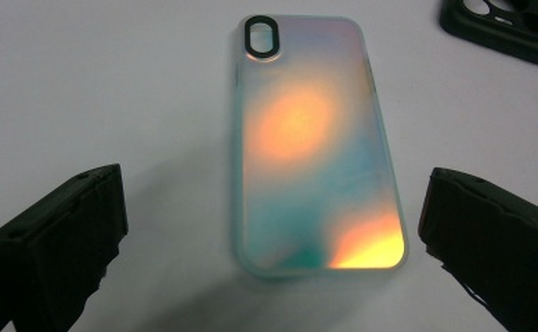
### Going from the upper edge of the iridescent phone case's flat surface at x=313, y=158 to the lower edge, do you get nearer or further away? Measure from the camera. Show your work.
Normal (right, down, forward): x=0.12, y=-0.38, z=-0.92
Result: Nearer

